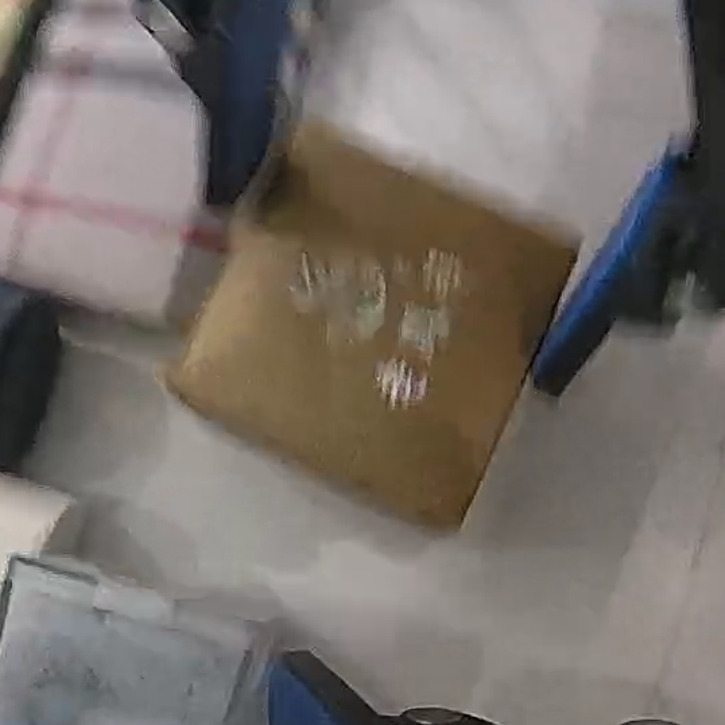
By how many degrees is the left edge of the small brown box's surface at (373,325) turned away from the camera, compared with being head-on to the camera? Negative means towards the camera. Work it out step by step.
Normal (right, down, forward): x=-0.01, y=-0.11, z=-0.99
Result: 0
